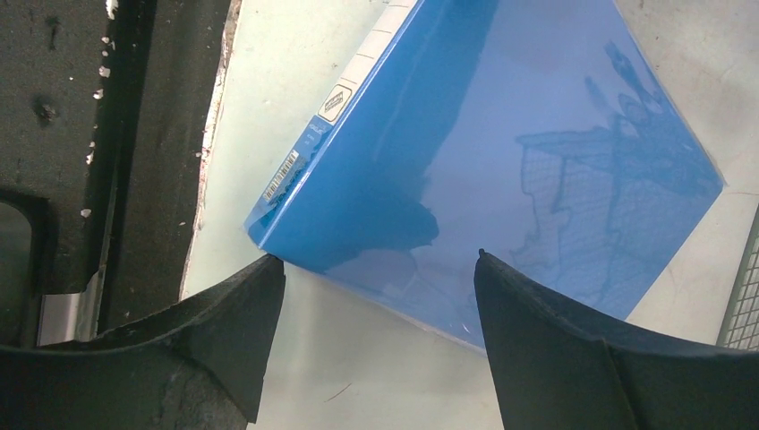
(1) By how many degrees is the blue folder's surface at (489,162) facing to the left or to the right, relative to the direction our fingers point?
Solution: right by 26°
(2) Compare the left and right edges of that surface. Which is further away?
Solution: right
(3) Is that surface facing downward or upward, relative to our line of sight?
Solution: down
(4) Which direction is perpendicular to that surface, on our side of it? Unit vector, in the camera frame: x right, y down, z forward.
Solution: [0.38, 0.30, -0.88]
